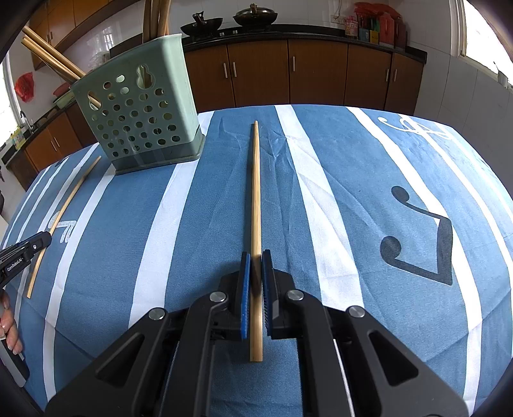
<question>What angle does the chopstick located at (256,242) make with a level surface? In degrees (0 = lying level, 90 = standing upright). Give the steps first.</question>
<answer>Ends: upper (256,120); lower (255,361)
Axis, lower to upper (right, down, forward): (0.00, -0.77, 0.64)
Up: (-0.08, -0.64, -0.76)
Result: 1 degree.</answer>
